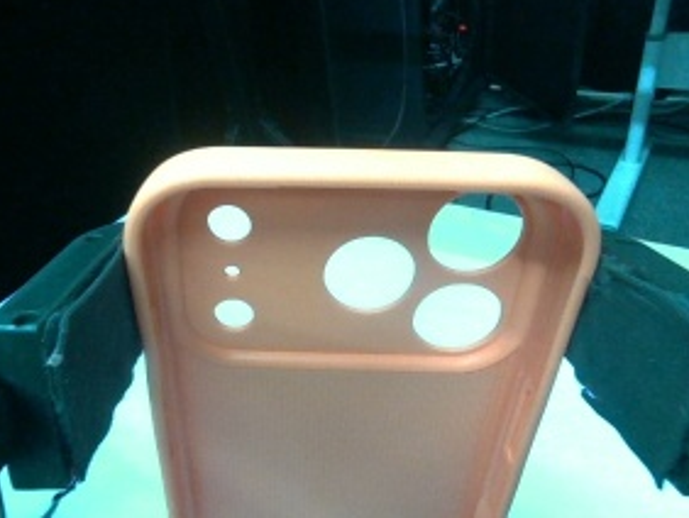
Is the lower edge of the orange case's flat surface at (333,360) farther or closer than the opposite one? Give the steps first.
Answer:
Normal (right, down, forward): (0.06, 0.42, -0.91)
Result: farther
